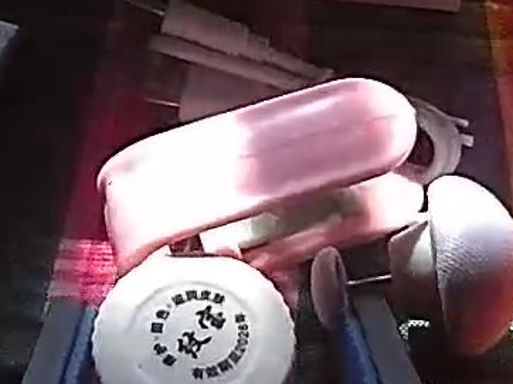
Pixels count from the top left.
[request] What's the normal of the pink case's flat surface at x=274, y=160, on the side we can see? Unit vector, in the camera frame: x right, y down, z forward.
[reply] (-0.11, -0.48, -0.87)
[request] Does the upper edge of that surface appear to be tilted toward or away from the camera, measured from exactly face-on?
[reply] away
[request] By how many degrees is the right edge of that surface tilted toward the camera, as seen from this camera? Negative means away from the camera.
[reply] 6
